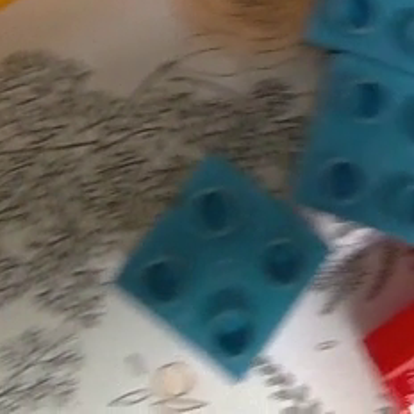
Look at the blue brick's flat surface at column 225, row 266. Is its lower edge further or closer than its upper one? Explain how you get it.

Normal (right, down, forward): (-0.03, 0.16, -0.99)
Result: Further.

